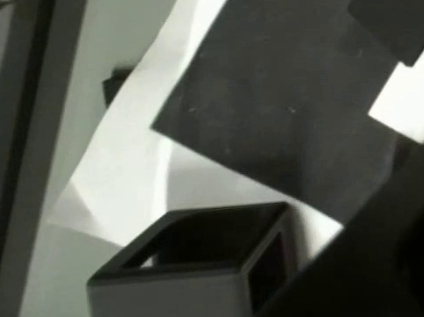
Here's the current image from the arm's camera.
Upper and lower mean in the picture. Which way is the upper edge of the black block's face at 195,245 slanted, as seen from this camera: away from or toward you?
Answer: away
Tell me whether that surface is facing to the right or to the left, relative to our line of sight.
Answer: left
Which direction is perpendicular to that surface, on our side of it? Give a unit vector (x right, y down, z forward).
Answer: [-0.14, -0.94, -0.31]
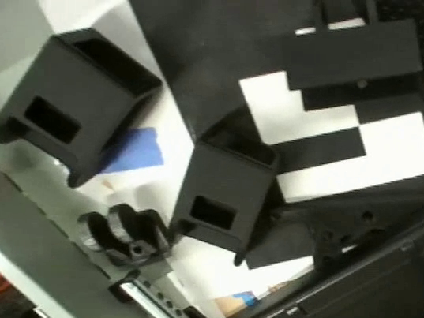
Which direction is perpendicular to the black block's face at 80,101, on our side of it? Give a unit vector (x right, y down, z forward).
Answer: [-0.25, 0.28, -0.93]
